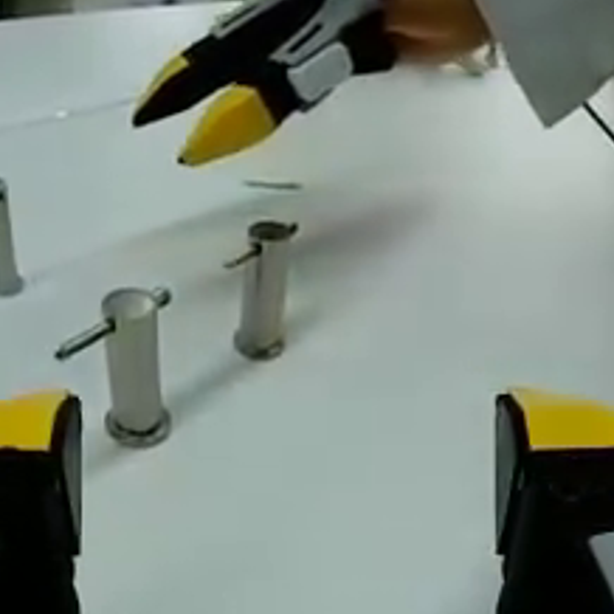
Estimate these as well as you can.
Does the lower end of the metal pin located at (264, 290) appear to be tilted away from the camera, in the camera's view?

yes

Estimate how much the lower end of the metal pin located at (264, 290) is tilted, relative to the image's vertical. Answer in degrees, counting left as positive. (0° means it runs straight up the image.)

5

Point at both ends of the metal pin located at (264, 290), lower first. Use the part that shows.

(258, 359) and (270, 220)

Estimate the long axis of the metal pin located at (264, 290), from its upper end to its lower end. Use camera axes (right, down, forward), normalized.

(-0.10, 0.82, 0.57)

